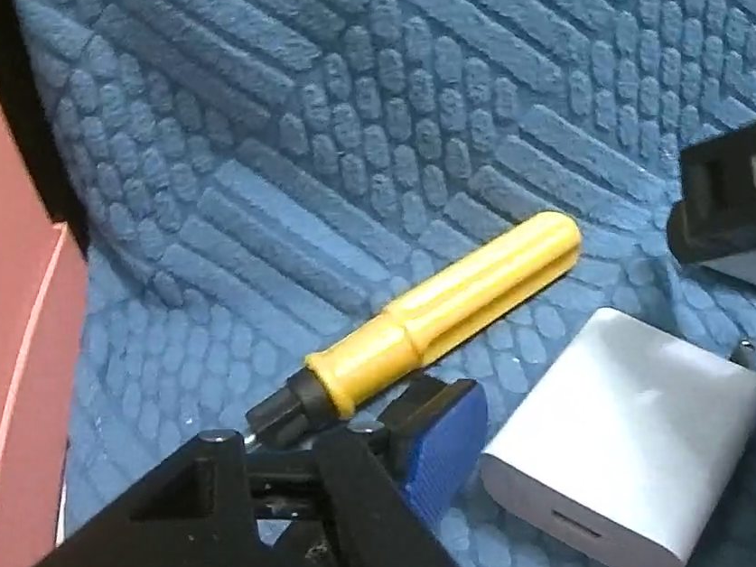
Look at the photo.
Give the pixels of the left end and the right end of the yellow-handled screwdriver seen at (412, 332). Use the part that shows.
(251, 440) and (576, 224)

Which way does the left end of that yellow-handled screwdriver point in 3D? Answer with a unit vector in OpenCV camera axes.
[-0.83, 0.50, -0.24]

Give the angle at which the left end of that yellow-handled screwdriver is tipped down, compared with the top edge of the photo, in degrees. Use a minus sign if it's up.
34

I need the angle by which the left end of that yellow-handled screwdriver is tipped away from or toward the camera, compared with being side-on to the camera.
15 degrees toward

